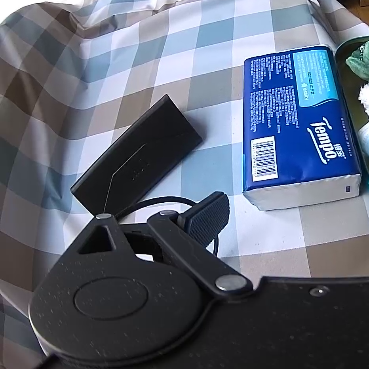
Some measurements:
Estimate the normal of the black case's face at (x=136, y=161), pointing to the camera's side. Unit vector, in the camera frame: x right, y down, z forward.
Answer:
[0.16, 0.28, -0.94]
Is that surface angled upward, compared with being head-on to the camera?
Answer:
no
